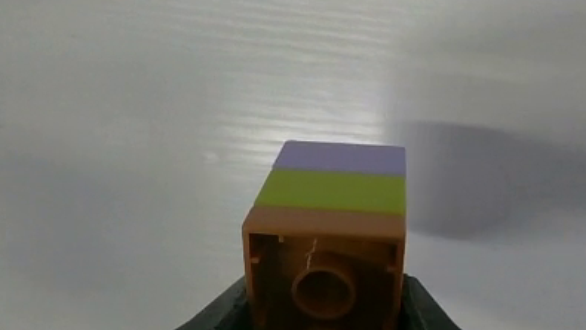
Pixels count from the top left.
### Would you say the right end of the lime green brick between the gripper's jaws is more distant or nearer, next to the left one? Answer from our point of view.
nearer

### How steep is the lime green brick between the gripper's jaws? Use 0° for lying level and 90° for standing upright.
8°

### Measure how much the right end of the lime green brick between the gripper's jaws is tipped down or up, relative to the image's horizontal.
down by 3°

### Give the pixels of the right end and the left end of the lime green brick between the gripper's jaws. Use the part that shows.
405,194 and 256,186

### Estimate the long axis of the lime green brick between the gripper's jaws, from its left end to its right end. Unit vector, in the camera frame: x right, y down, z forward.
(0.97, 0.05, -0.23)

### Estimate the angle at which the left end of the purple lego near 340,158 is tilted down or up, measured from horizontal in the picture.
up by 4°

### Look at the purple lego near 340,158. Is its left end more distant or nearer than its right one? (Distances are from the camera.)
more distant

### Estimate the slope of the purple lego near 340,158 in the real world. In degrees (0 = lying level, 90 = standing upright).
7°

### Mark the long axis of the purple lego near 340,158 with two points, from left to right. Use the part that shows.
274,152 and 406,163

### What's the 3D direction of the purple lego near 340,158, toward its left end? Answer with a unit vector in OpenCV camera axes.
(-0.96, -0.07, 0.25)

